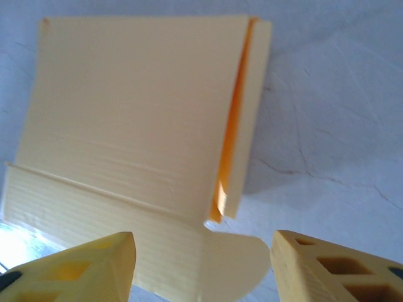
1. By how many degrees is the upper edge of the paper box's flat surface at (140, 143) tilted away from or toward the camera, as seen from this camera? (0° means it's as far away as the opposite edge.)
away from the camera by 12°
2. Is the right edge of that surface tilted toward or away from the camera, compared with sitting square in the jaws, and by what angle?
toward the camera by 19°
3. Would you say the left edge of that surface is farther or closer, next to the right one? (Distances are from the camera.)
farther
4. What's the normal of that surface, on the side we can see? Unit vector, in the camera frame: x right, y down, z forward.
x=-0.33, y=-0.15, z=-0.93
